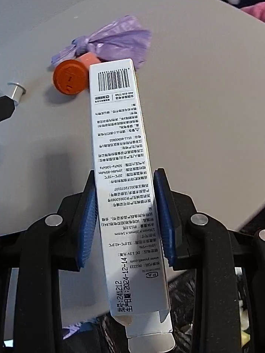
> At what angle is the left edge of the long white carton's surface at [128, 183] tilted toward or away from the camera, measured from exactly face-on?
away by 4 degrees
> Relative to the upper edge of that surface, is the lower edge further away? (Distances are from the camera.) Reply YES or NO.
NO
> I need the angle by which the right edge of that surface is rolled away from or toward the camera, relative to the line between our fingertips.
toward by 5 degrees
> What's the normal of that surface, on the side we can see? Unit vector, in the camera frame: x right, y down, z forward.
(-0.06, -0.23, -0.97)
